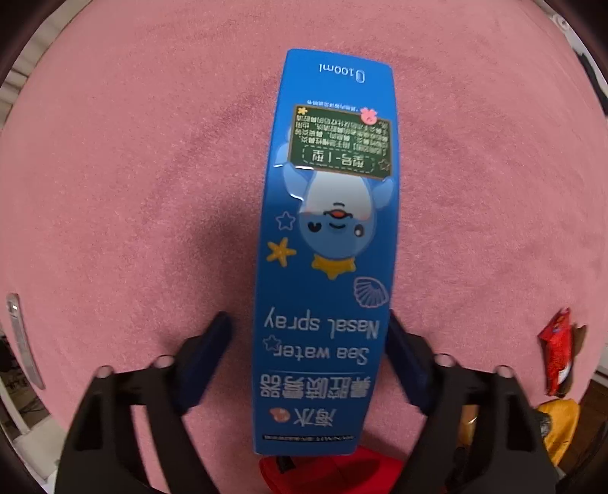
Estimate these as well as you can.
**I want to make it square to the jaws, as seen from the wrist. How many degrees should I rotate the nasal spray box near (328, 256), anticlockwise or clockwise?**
Turn it 5° anticlockwise

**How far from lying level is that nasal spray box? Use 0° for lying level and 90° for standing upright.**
1°

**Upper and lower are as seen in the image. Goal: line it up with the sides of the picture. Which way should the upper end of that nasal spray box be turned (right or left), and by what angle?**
Turn it 6° left

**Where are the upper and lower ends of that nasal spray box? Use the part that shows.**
(341, 50) and (301, 460)

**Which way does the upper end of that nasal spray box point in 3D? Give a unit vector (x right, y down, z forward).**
(0.10, -1.00, 0.01)

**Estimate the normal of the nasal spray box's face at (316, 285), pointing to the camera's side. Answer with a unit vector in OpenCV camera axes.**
(0.05, -0.01, -1.00)

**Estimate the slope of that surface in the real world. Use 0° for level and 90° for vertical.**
4°

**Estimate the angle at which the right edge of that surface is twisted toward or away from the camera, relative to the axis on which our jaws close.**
2° away from the camera

